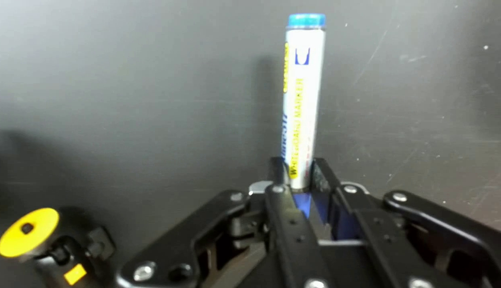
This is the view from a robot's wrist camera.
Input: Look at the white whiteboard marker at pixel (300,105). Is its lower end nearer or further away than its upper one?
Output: Further away.
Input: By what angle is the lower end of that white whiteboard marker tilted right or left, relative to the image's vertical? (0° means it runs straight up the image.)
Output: 2 degrees left.
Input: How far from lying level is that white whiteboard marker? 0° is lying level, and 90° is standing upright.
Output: 7 degrees.
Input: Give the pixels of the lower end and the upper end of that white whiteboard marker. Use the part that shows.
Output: (297,190) and (304,13)
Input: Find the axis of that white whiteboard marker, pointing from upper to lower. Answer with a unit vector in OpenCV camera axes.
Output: (0.03, 0.92, 0.40)
